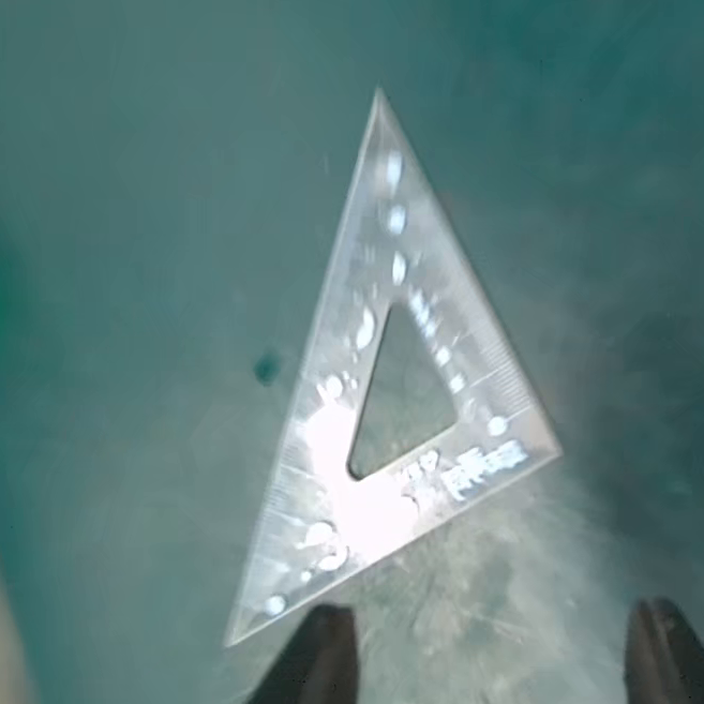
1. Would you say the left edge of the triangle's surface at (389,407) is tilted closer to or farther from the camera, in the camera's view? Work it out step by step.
Normal (right, down, forward): (-0.37, 0.00, -0.93)
Result: farther
